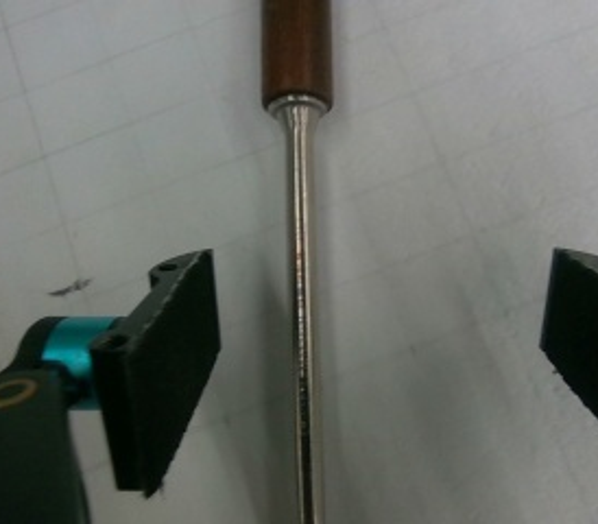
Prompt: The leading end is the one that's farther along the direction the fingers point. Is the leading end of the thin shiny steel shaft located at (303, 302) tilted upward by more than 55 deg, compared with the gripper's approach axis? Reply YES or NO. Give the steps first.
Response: Ends: upper (296, 96); lower (311, 523)
Axis, lower to upper (right, down, forward): [-0.03, -0.99, 0.12]
Fingers: [0.06, -0.31, 0.95]
Result: YES

